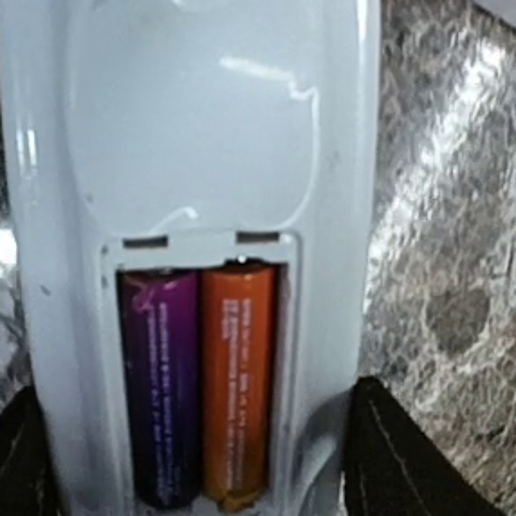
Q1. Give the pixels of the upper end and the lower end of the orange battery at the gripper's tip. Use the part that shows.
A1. <234, 264> and <238, 511>

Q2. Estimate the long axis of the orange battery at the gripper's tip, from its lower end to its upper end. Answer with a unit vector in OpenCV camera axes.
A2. (-0.02, -0.90, -0.44)

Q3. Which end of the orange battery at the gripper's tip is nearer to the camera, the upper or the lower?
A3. The upper end.

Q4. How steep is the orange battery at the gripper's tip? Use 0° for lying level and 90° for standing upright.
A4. 7°.

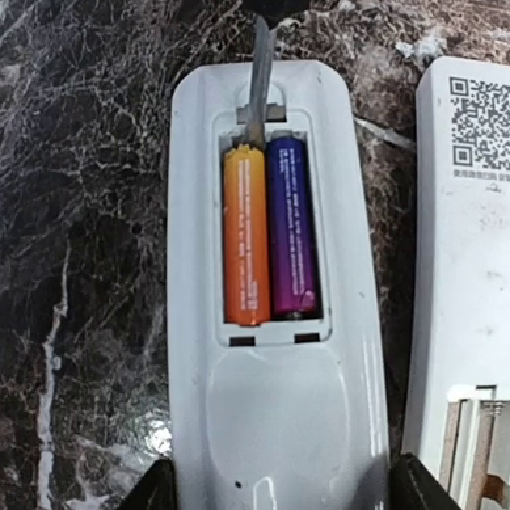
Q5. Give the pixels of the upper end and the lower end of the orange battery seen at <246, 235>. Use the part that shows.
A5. <244, 144> and <248, 325>

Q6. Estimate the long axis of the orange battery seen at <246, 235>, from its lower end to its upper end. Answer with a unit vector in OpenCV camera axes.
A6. (-0.03, -0.97, 0.23)

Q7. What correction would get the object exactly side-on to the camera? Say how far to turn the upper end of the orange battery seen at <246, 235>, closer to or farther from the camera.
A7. Turn it closer to the camera by 16°.

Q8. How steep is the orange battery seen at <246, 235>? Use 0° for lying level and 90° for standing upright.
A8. 9°.

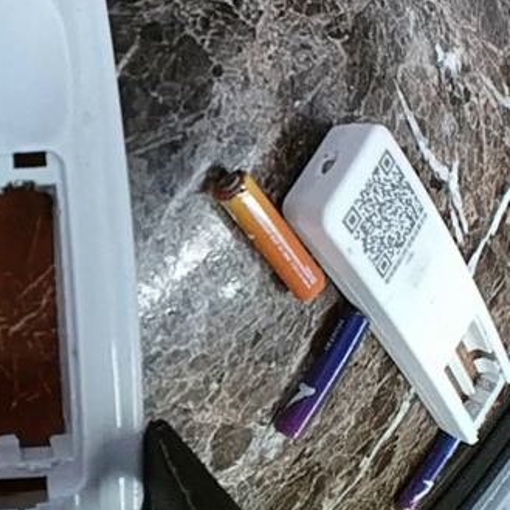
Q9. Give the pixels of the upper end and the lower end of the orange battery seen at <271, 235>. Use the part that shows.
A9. <224, 176> and <317, 295>

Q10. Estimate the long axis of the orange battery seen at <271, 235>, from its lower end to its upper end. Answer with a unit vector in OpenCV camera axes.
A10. (-0.54, -0.64, -0.55)

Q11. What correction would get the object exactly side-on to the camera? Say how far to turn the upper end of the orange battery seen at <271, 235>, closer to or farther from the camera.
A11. Turn it farther from the camera by 34°.

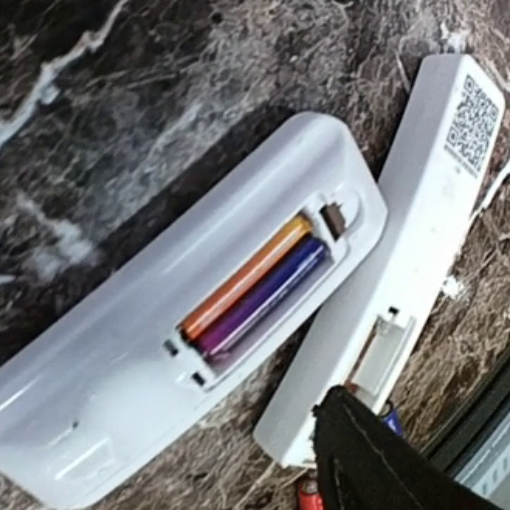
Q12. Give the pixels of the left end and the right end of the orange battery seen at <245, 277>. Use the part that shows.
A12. <184, 334> and <305, 218>

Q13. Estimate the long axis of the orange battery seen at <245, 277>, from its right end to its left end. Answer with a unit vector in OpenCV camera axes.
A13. (-0.70, 0.68, -0.22)

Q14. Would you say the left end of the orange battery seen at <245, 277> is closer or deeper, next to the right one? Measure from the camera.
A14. Closer.

